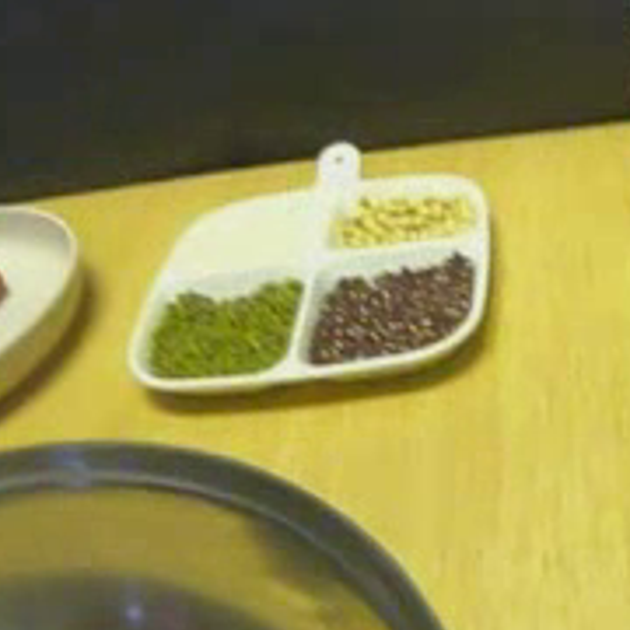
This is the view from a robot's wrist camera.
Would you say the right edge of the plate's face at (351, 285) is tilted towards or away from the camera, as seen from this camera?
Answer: towards
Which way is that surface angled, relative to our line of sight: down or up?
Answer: up
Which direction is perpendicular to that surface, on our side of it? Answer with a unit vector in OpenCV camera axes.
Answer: x=-0.26, y=-0.78, z=-0.57
